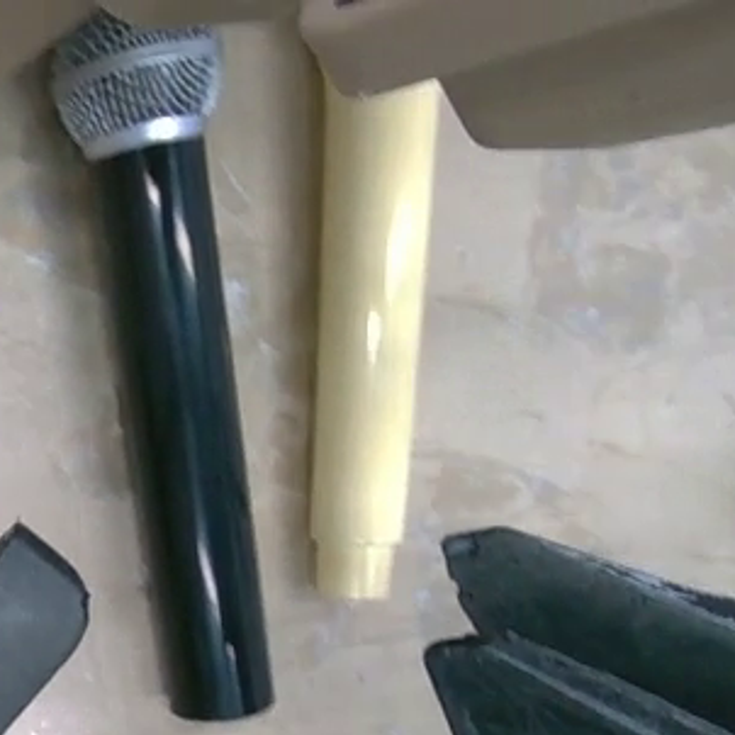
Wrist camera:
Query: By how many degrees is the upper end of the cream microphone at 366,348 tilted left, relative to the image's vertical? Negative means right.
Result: -3
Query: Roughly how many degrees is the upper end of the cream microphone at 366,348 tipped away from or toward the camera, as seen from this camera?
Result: 1 degree away
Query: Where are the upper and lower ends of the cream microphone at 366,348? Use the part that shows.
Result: 378,74 and 355,598
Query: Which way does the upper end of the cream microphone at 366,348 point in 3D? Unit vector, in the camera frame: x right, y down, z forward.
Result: (0.00, -1.00, 0.00)
